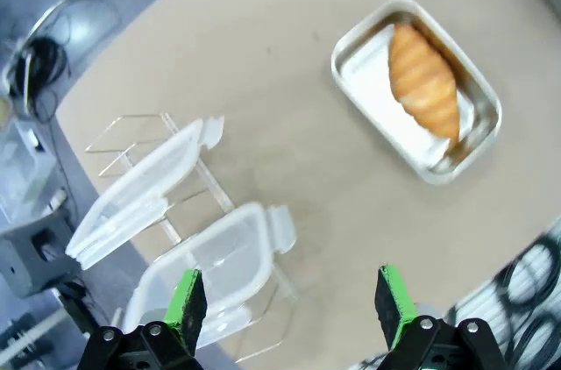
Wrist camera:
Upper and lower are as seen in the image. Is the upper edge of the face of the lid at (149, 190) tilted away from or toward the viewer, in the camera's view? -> Away.
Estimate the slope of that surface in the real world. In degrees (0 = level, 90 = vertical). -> 66 deg.
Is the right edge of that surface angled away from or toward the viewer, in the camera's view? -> Toward.
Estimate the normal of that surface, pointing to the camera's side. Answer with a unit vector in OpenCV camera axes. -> (-0.55, -0.70, -0.46)
